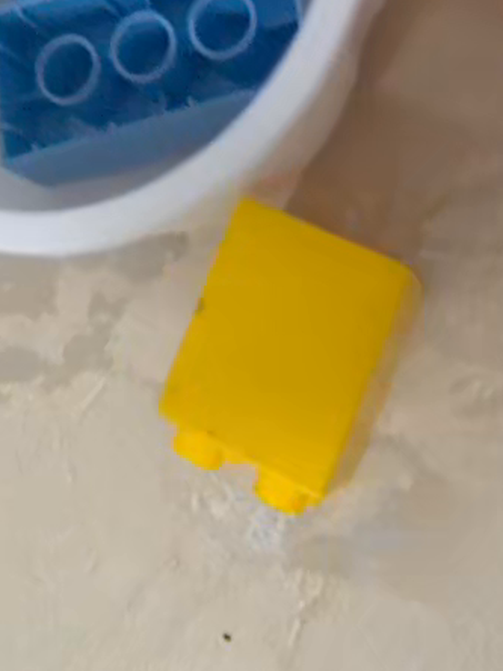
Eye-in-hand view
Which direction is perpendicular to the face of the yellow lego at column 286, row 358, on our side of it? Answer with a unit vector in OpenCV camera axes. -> (-0.24, -0.03, -0.97)
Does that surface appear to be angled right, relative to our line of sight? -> No
